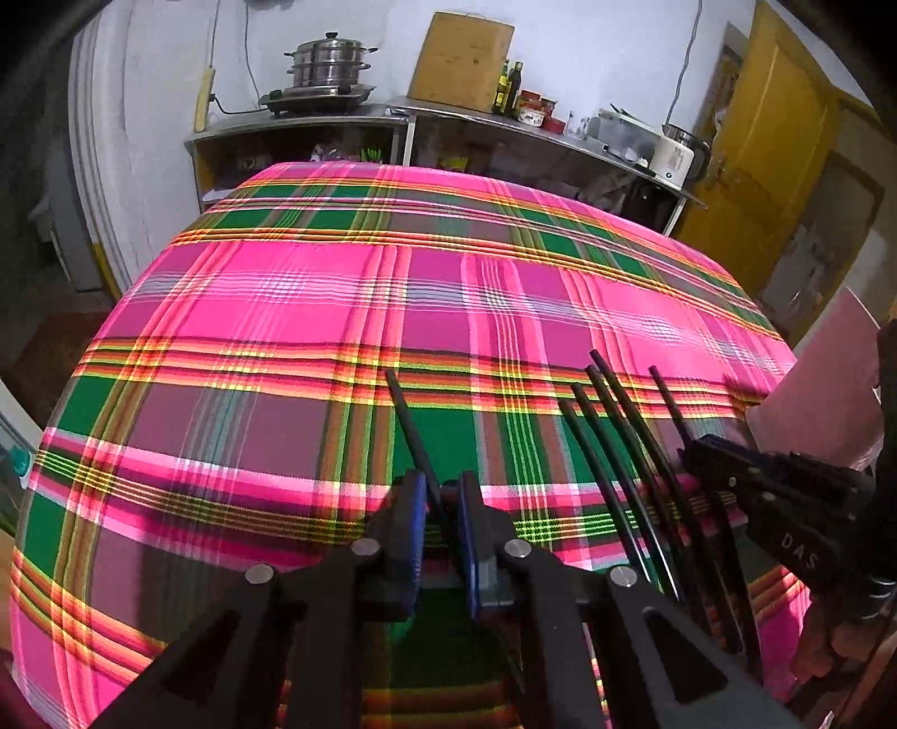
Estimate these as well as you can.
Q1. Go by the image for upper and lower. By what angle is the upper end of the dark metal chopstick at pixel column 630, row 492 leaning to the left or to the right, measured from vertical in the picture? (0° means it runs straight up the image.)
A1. 25 degrees to the left

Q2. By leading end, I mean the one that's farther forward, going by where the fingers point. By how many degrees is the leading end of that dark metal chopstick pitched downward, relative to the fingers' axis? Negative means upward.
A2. -40

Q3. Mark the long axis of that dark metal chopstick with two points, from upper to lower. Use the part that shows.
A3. column 573, row 384 and column 675, row 602

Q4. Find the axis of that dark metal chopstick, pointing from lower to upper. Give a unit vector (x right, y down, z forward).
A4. (-0.30, -0.75, 0.59)

